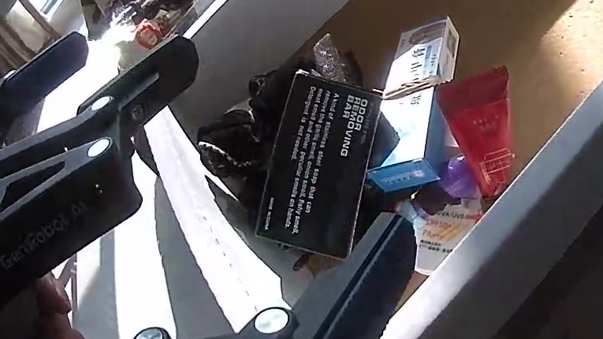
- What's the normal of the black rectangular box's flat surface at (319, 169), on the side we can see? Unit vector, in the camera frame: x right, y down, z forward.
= (-0.14, -0.13, -0.98)
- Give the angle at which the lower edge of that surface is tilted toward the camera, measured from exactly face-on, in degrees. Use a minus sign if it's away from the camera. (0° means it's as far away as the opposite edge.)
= 7
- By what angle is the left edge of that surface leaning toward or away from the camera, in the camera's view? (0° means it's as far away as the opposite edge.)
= 6° away
